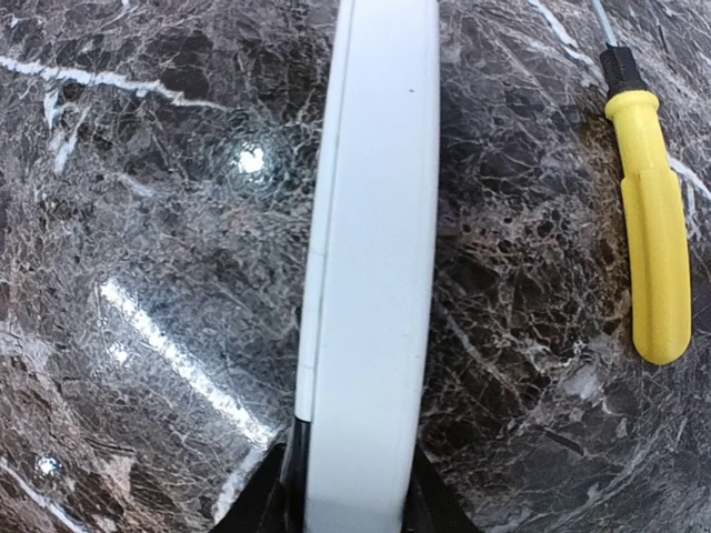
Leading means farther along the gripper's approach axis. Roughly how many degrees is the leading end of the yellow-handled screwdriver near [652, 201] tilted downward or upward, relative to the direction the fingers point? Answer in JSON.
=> {"direction": "up", "degrees": 62}
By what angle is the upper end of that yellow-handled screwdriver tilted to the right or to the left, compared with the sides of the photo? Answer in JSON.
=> {"direction": "left", "degrees": 7}
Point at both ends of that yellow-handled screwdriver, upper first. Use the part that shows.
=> [616, 41] and [654, 364]
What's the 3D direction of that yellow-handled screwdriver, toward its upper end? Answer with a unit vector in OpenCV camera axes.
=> [0.00, -1.00, 0.05]
